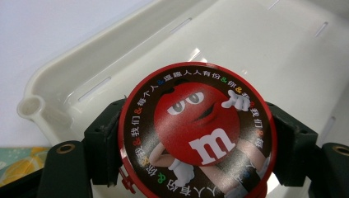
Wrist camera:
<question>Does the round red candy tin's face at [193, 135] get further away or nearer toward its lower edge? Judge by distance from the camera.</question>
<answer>nearer</answer>
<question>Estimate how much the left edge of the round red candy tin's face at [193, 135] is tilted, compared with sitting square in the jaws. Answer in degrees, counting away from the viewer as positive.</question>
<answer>-3</answer>
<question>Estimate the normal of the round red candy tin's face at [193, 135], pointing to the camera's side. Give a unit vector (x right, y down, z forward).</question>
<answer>x=0.05, y=-0.40, z=-0.91</answer>
